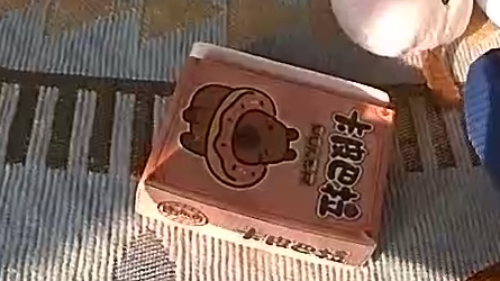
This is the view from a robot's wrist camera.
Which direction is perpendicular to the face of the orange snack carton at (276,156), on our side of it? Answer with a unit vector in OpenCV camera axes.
(0.18, -0.50, -0.85)
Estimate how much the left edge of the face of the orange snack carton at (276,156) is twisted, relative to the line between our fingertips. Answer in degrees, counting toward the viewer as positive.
7
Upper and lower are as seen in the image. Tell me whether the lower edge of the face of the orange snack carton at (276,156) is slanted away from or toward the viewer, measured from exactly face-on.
Toward.
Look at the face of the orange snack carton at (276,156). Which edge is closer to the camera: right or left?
Left.
